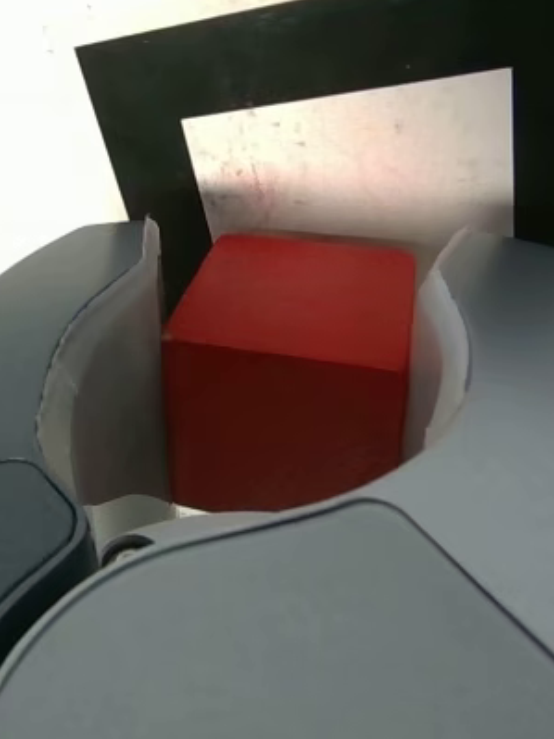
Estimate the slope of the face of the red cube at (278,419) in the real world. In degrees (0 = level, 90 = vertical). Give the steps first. Normal (right, down, forward): x=-0.16, y=0.46, z=-0.87
Up: x=-0.16, y=0.64, z=-0.75
Result: 13°
